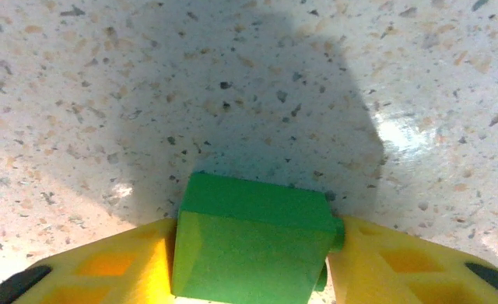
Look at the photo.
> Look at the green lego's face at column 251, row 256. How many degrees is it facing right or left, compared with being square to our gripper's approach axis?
right by 1 degree
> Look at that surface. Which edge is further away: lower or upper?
the lower edge
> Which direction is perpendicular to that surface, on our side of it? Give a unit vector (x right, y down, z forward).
x=0.01, y=0.49, z=-0.87
